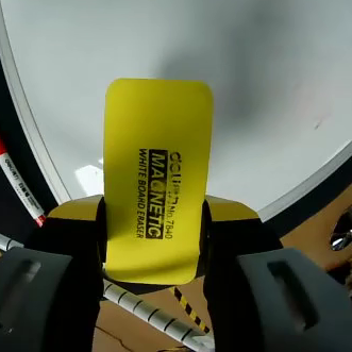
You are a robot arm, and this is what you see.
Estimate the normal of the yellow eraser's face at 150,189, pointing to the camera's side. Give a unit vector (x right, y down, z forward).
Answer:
x=0.09, y=0.20, z=-0.97
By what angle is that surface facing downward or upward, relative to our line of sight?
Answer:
15° downward
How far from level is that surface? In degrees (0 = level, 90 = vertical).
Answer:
6°
